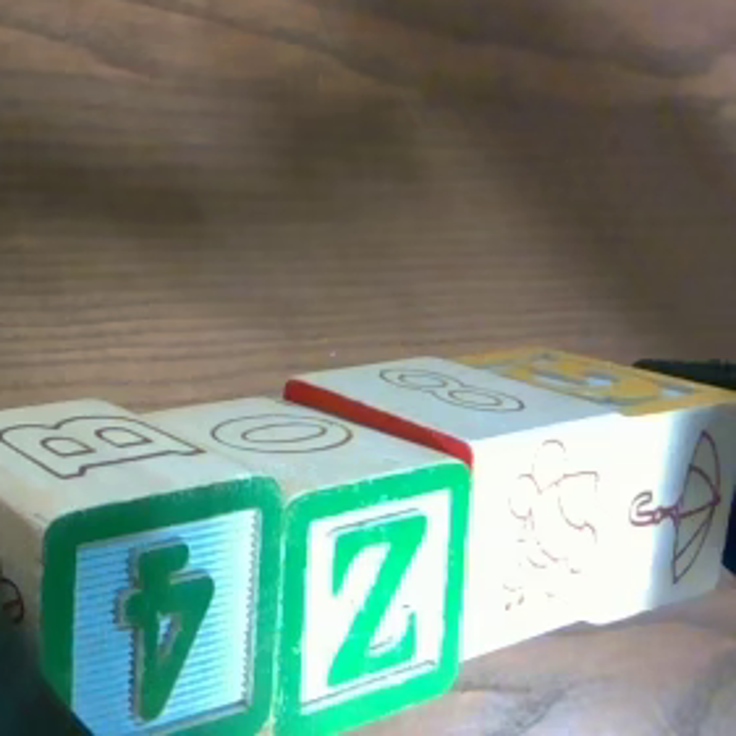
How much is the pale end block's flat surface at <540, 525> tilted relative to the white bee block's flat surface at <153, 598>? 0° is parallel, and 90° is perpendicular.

2 degrees

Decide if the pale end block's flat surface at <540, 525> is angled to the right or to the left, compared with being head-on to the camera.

right

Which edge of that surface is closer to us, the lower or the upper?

upper

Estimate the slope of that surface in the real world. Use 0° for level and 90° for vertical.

13 degrees

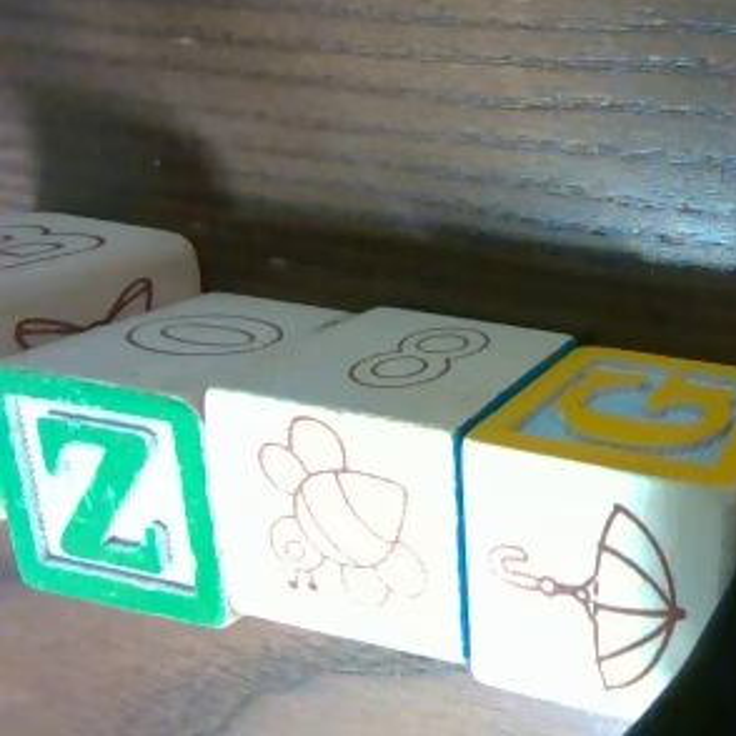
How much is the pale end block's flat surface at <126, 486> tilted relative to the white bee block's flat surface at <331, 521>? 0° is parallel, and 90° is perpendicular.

2 degrees

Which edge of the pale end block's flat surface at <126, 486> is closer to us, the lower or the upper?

upper

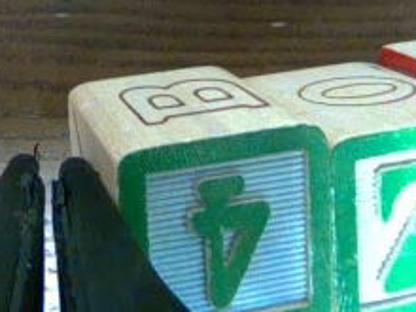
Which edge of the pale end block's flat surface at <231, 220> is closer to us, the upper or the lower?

upper

